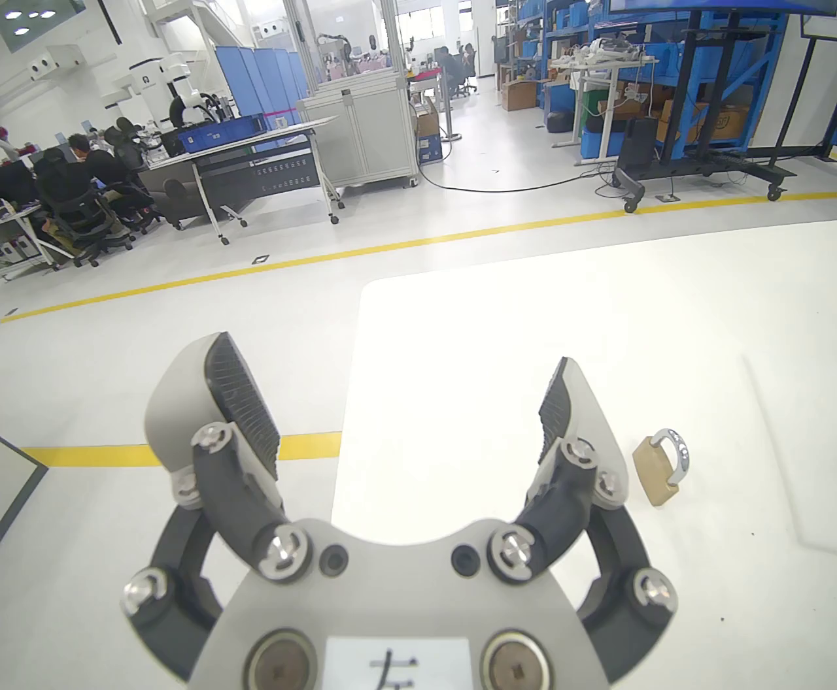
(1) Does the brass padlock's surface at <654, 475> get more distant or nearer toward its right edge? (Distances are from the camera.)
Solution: Nearer
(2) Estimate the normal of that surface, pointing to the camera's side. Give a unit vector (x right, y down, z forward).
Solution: [-1.00, 0.05, -0.04]
